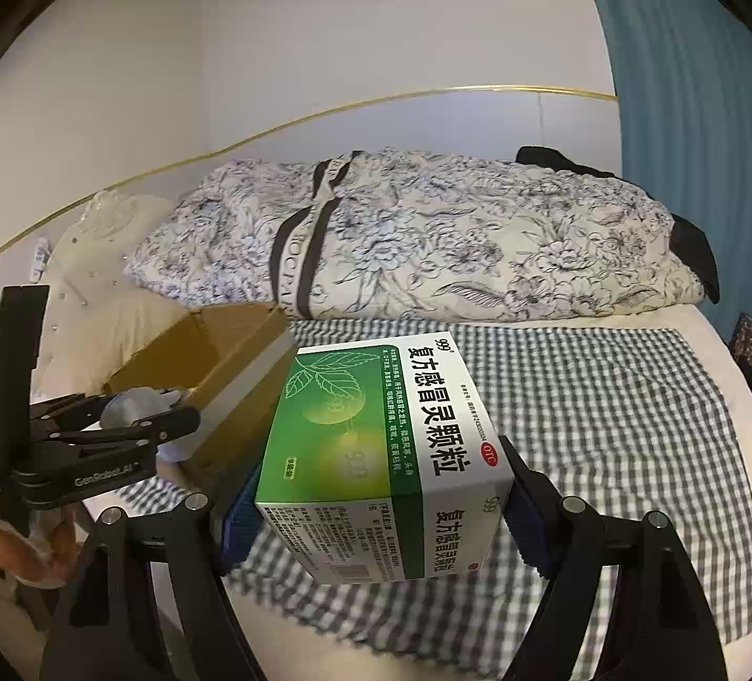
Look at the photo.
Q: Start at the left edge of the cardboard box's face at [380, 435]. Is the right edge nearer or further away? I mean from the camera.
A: Nearer
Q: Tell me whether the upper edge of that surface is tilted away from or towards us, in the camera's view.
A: Away from us
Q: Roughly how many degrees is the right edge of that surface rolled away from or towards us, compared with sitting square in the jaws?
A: Towards us by 6 degrees
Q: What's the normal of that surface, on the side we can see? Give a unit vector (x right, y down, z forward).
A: x=-0.12, y=-0.85, z=-0.51
